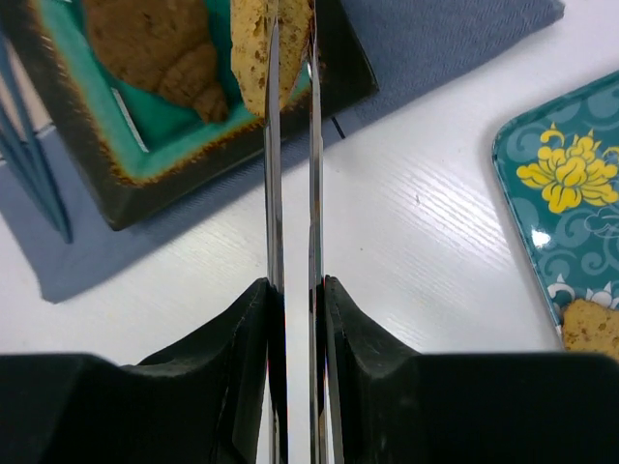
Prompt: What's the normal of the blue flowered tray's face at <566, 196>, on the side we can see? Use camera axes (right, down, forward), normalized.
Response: (-0.15, 0.13, -0.98)

